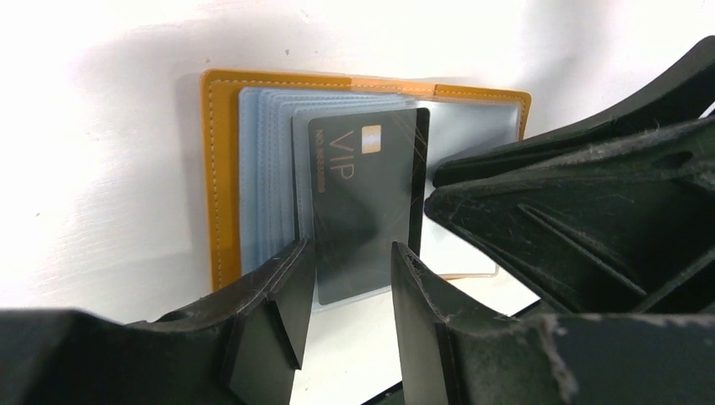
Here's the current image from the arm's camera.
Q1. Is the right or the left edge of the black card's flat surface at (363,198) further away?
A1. Right

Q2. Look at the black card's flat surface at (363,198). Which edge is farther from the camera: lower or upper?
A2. Lower

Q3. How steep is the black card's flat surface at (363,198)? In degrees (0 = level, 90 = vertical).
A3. 0 degrees

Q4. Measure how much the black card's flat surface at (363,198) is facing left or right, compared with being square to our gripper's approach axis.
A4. 34 degrees right

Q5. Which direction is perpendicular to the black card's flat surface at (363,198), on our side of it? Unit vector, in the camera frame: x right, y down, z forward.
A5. x=0.49, y=0.34, z=-0.80

